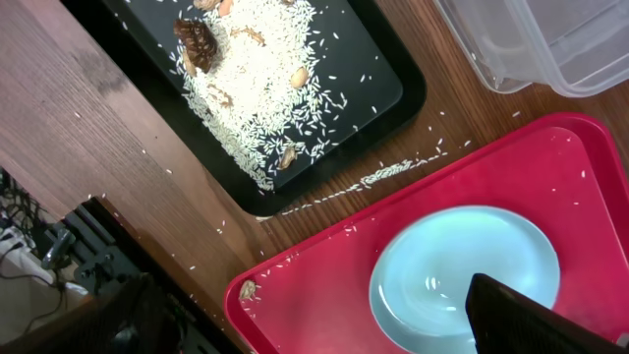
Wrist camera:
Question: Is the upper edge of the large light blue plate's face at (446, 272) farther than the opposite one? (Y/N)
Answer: N

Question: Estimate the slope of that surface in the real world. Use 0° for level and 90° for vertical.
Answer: 2 degrees.

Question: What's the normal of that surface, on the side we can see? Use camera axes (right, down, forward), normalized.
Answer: x=-0.02, y=0.28, z=-0.96

